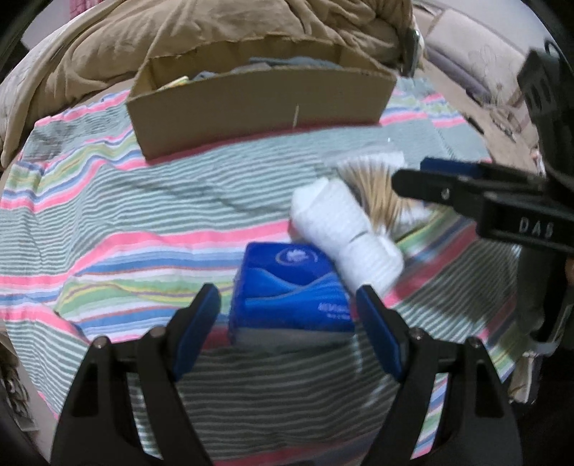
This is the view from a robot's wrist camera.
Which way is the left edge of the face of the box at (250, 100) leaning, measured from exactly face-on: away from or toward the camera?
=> Toward.
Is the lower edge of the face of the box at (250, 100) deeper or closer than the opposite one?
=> Deeper.
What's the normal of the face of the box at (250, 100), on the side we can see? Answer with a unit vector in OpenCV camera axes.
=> x=0.33, y=0.88, z=-0.33
